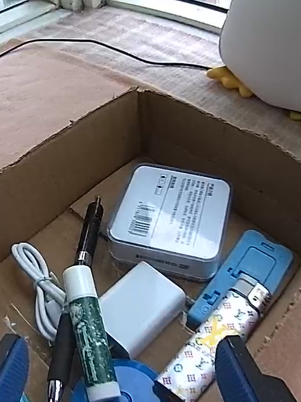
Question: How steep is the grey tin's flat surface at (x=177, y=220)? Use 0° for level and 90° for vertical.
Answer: 0 degrees

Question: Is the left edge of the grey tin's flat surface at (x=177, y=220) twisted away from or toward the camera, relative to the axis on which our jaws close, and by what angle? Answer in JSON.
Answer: {"direction": "away", "degrees": 4}

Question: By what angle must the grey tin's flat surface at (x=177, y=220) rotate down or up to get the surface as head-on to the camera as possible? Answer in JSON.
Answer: {"turn": "down", "degrees": 38}

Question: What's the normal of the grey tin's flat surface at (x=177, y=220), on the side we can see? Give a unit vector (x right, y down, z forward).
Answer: (0.00, -0.66, -0.75)

